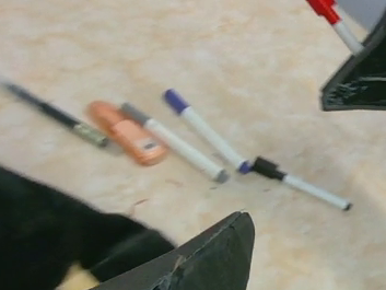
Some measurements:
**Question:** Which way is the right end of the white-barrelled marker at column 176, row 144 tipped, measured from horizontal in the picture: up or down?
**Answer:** Down.

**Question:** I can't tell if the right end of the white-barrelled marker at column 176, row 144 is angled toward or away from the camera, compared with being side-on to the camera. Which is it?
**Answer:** Toward.

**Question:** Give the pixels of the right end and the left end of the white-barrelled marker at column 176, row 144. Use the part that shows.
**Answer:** column 226, row 180 and column 123, row 104

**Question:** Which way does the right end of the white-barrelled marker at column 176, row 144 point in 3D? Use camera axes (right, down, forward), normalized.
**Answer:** [0.72, 0.56, -0.40]

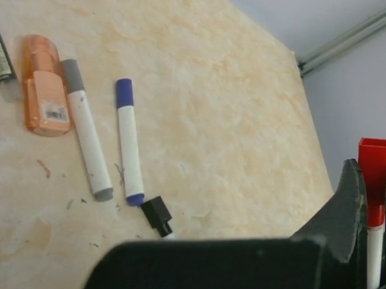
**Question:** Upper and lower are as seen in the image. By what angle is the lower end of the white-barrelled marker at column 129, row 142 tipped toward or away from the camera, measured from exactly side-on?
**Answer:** Toward by 30 degrees.

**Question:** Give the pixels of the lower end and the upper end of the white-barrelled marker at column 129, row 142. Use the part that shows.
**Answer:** column 135, row 206 and column 123, row 78

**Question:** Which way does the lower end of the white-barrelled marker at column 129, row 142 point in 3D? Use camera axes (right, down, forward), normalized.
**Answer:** [0.14, 0.87, -0.48]

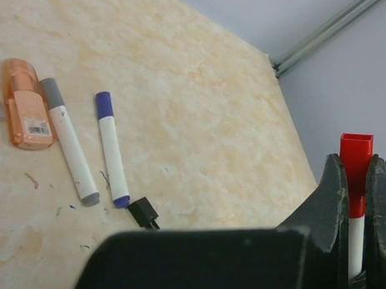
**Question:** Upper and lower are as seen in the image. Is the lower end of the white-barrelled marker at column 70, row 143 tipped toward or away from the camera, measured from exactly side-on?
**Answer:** Toward.

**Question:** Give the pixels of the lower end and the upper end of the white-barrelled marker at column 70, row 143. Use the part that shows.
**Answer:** column 93, row 205 and column 46, row 79

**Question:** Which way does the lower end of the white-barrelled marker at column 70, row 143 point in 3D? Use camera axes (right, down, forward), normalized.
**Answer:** [0.37, 0.87, -0.32]

